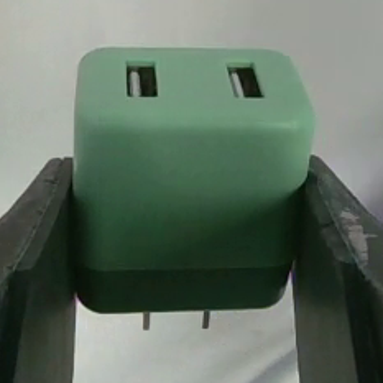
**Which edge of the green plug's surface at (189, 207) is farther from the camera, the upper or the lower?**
lower

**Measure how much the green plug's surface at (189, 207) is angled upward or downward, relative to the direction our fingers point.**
23 degrees up

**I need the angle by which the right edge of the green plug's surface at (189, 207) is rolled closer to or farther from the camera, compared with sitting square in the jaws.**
5 degrees farther

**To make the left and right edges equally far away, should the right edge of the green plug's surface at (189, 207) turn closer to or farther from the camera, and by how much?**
turn it 5 degrees closer to the camera

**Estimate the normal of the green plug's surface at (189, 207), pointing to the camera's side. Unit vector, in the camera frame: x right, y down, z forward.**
x=0.08, y=0.59, z=-0.81

